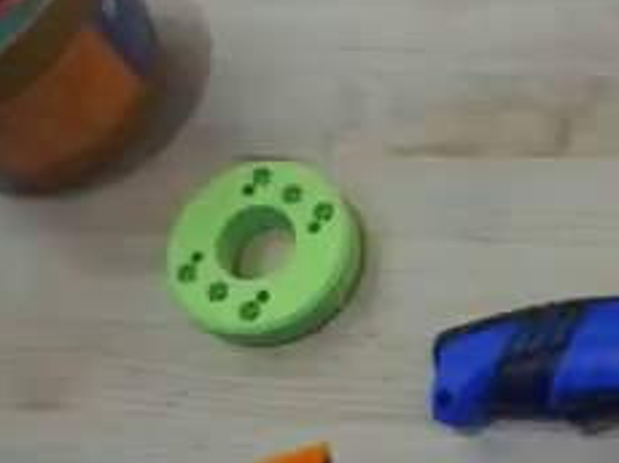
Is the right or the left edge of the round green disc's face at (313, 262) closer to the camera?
Right.
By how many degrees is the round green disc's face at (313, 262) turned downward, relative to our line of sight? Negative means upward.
-28
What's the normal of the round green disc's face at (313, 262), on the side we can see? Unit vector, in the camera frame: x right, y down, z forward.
x=-0.35, y=-0.46, z=-0.82
